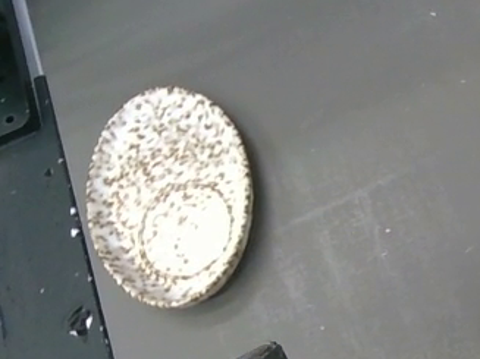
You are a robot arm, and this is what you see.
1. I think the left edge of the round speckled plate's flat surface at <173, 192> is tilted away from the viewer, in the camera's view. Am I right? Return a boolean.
True
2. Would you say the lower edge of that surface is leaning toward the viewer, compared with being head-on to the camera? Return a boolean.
True
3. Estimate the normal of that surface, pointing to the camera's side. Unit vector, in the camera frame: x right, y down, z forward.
[-0.44, -0.44, -0.79]
